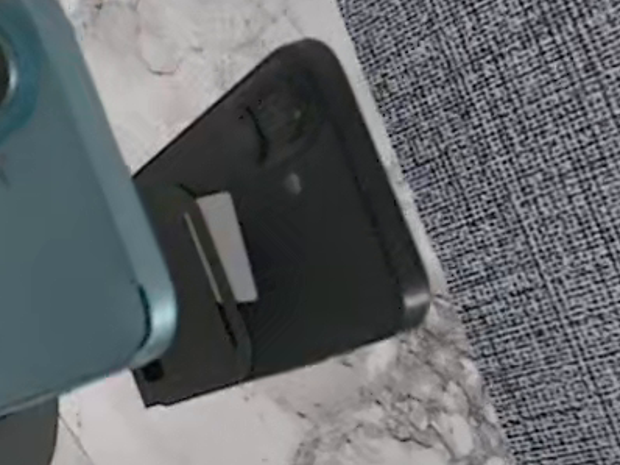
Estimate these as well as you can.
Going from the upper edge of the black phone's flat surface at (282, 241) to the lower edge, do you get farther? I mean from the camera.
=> yes
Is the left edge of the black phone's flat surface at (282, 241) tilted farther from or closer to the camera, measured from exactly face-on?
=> farther from the camera
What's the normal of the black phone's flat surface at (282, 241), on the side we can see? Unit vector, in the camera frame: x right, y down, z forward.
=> x=-0.77, y=0.30, z=-0.56
